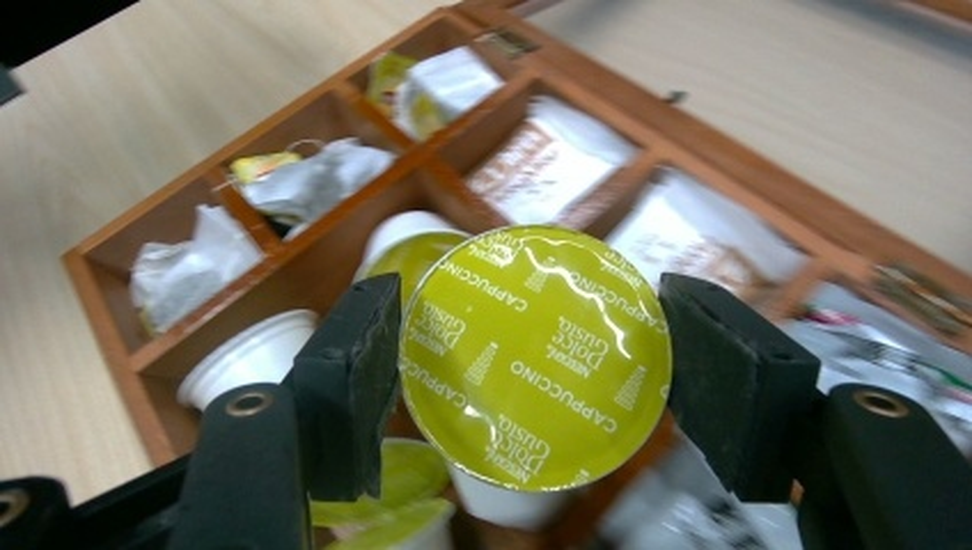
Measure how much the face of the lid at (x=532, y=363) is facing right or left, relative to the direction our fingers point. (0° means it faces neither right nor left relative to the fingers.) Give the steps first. Normal (right, down, forward): x=-0.08, y=-0.21, z=-0.98
Fingers: x=-0.01, y=-0.31, z=0.95
Result: left by 6 degrees
